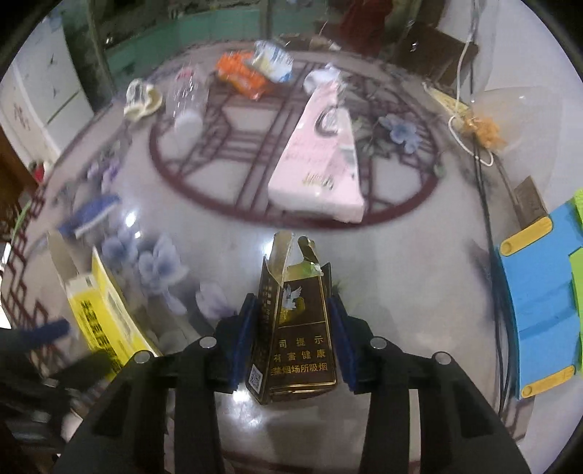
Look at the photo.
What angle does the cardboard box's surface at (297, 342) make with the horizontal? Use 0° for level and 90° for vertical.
10°.
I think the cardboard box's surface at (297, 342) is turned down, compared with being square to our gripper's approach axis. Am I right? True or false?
False.
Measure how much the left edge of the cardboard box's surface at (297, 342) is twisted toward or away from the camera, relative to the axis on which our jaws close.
Away by 5°.
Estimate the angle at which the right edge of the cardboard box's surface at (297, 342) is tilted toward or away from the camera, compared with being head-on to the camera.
Toward by 3°.
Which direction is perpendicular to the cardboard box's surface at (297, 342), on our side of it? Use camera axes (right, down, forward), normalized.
[-0.09, -0.36, -0.93]
